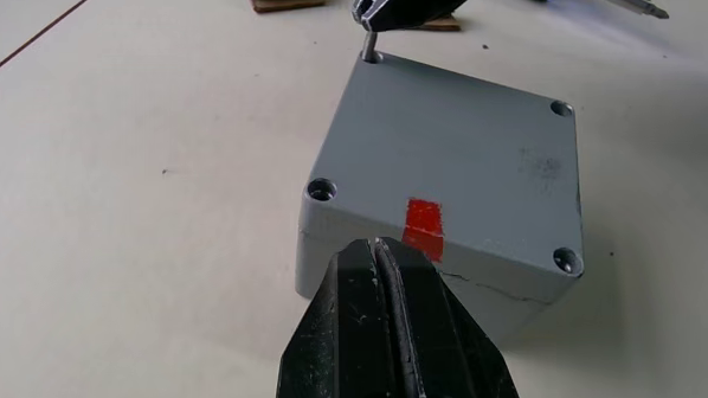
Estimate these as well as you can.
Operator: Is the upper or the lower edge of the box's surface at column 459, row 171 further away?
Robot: Upper
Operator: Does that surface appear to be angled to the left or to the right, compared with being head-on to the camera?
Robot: Right
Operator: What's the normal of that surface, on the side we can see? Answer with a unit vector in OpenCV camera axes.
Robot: [0.16, -0.59, -0.79]
